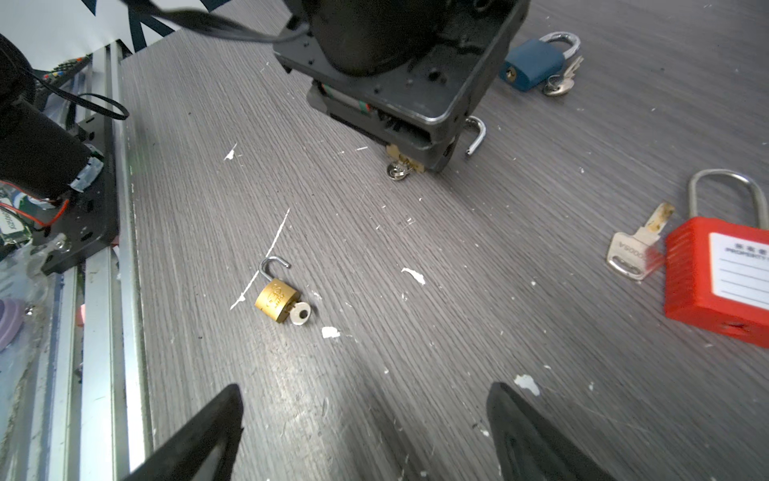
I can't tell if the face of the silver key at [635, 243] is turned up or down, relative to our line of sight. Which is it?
up
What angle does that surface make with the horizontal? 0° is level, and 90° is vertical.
1 deg
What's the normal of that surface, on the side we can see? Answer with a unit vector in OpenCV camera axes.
x=-0.14, y=-0.49, z=-0.86
